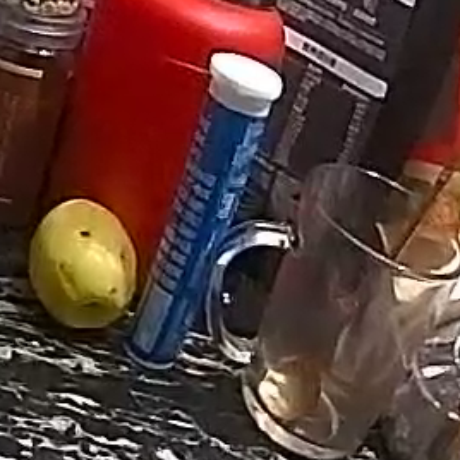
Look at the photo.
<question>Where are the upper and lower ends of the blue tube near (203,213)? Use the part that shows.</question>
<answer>(249,57) and (147,366)</answer>
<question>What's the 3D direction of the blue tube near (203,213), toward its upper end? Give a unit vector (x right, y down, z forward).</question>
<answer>x=0.34, y=-0.85, z=-0.41</answer>
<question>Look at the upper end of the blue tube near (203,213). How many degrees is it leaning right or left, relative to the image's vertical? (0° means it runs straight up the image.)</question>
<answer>18° right.</answer>
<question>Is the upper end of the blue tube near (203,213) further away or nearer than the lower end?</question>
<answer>Nearer.</answer>
